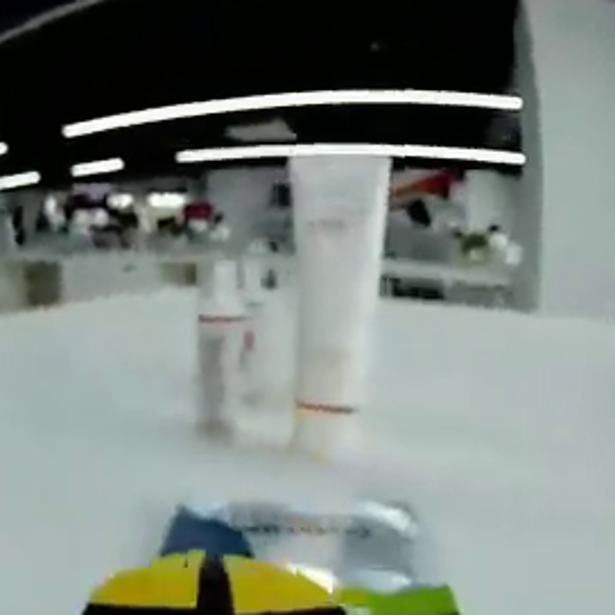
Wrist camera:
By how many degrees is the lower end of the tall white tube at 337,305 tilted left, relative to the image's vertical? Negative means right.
4
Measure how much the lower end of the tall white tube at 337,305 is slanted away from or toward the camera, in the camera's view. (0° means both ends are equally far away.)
6° away from the camera
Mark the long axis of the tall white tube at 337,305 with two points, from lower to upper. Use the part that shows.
323,456 and 343,155
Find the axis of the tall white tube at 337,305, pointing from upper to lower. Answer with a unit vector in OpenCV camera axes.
x=-0.06, y=0.99, z=0.10
